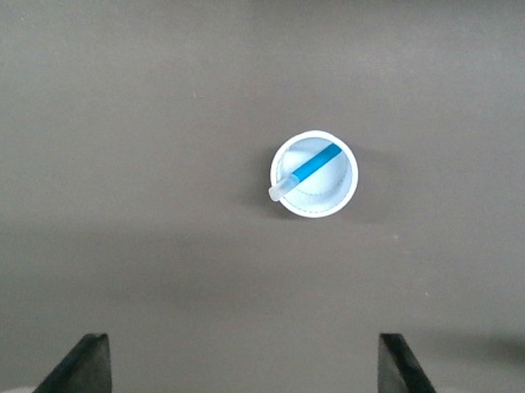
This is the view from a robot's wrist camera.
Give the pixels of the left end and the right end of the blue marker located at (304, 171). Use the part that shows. (270, 197) and (338, 146)
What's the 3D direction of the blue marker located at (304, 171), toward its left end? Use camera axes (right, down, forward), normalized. [-0.61, 0.45, -0.65]
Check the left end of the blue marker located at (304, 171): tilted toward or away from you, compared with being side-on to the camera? Toward
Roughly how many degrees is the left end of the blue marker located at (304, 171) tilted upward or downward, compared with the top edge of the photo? Down by 37°
